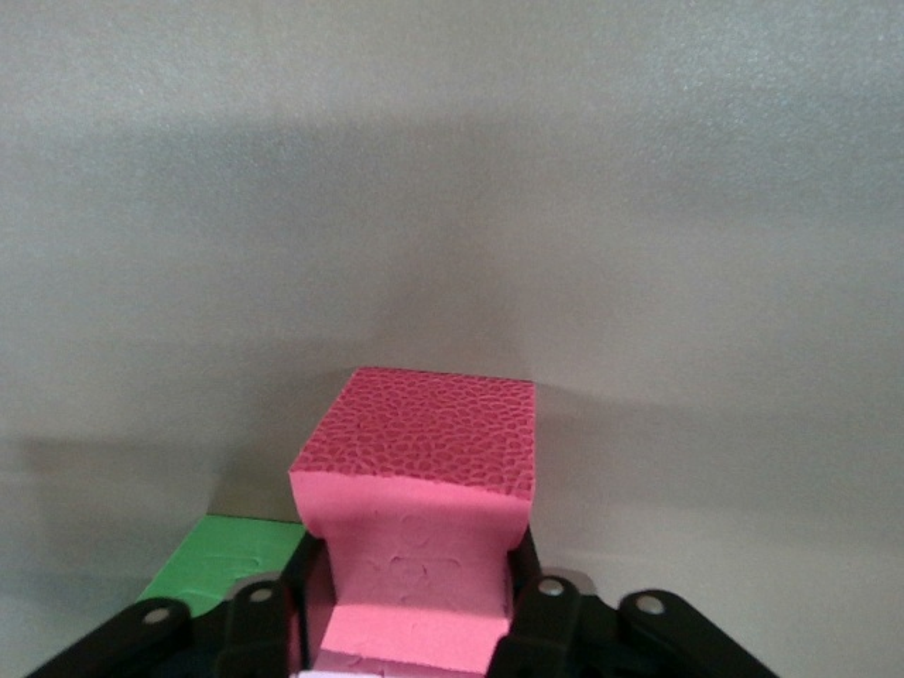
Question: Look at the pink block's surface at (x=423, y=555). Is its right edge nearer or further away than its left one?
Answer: Nearer

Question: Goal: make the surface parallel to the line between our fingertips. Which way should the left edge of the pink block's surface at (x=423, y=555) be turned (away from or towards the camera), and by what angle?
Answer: Turn it 7° towards the camera

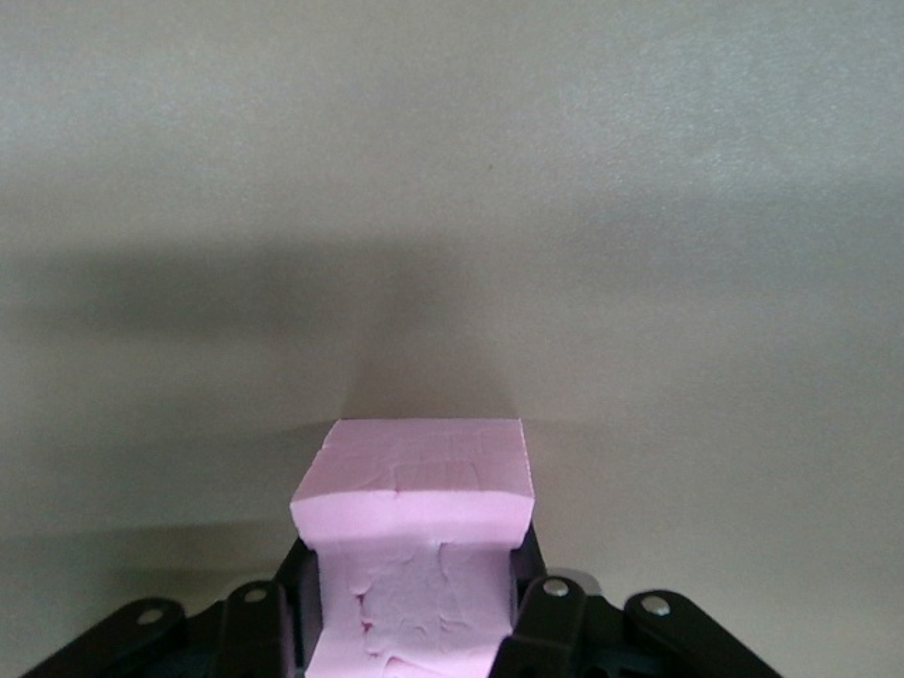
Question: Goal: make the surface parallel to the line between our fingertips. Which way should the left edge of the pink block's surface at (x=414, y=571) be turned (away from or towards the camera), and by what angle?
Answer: 0°

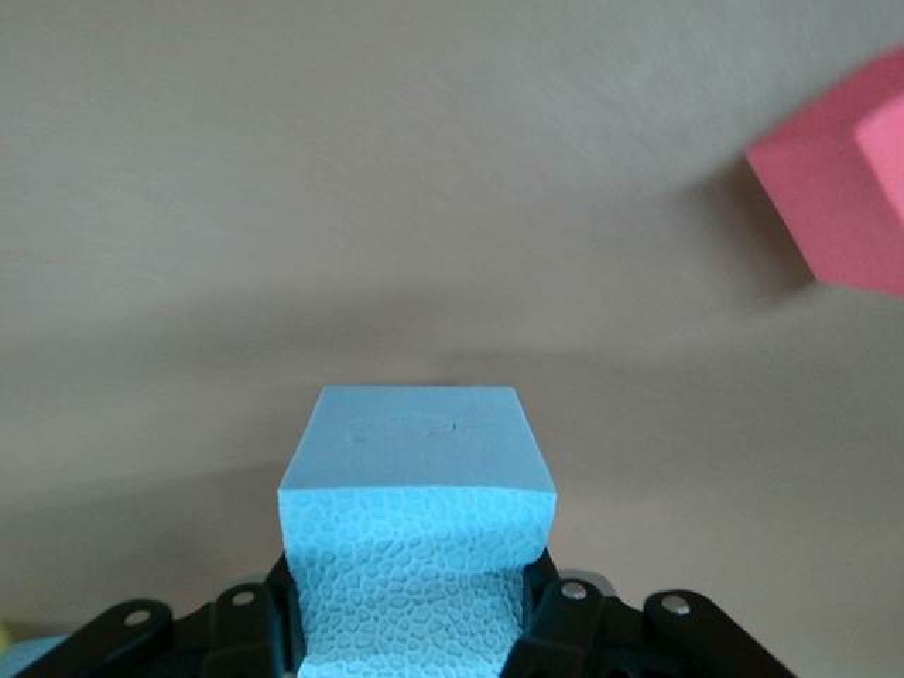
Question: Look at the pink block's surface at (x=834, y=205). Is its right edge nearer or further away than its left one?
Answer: Nearer

